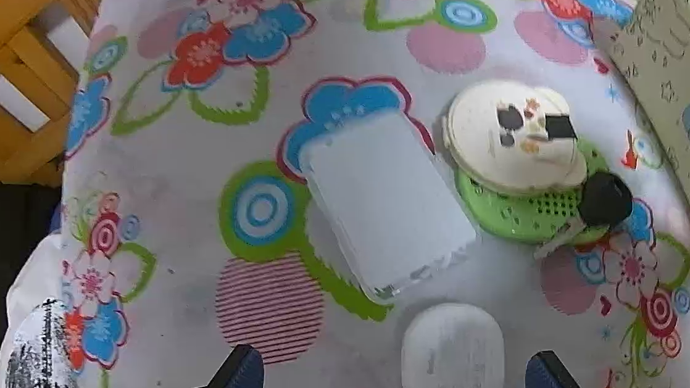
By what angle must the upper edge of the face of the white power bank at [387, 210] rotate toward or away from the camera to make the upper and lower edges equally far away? turn it 23° toward the camera
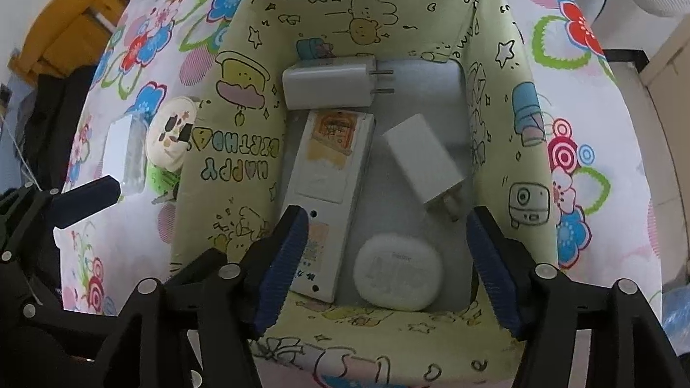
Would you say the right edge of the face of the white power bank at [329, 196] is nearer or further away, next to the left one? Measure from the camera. nearer
